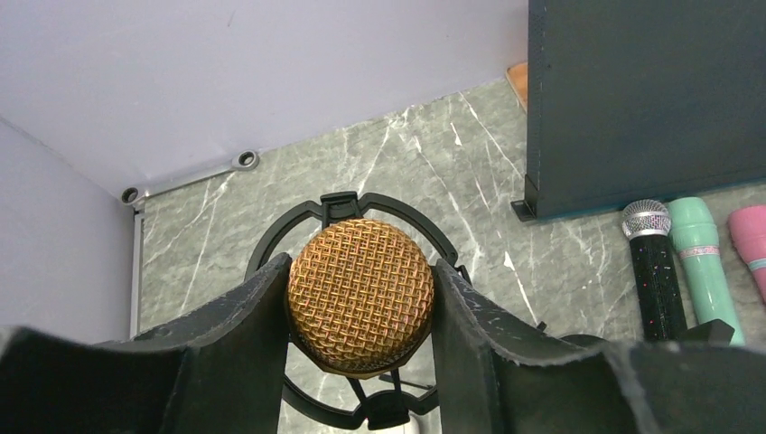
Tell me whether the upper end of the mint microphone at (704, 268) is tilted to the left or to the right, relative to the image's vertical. left
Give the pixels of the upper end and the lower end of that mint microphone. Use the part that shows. (685, 198) and (725, 344)
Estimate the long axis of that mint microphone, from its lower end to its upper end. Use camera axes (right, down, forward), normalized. x=-0.01, y=-0.95, z=0.32
